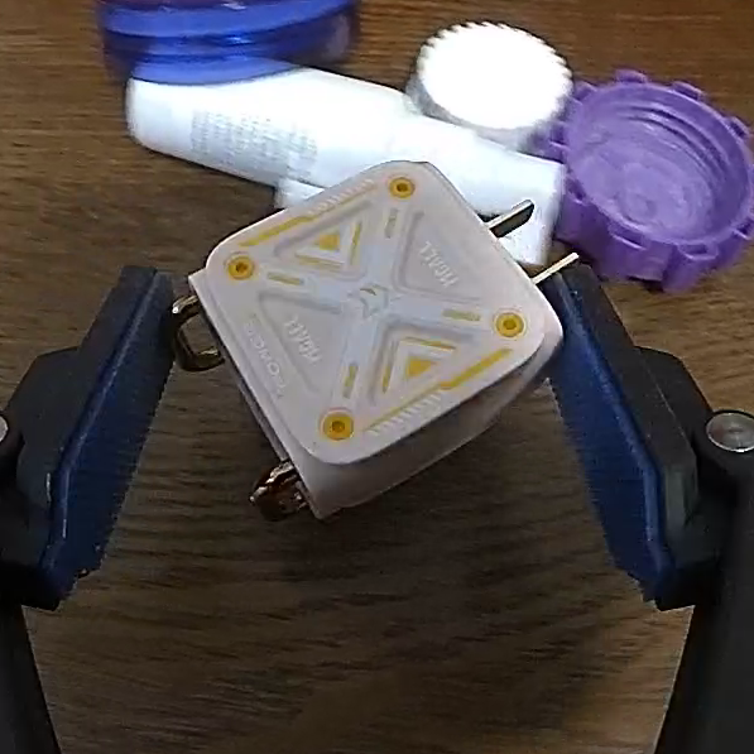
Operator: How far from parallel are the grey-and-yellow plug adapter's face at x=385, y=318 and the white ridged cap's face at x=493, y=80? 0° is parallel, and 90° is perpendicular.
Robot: 4°
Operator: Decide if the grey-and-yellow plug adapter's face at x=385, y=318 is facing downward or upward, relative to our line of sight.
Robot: Upward
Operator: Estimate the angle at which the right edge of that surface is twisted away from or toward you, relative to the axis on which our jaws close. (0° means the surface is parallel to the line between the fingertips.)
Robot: 1° toward me
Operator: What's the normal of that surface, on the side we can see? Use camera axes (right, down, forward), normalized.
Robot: x=0.03, y=-0.34, z=-0.94
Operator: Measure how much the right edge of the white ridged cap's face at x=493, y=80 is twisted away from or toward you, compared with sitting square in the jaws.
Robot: 0°
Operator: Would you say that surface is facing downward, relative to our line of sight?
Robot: No
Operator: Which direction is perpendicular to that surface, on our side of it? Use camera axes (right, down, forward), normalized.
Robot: x=0.03, y=-0.40, z=-0.91
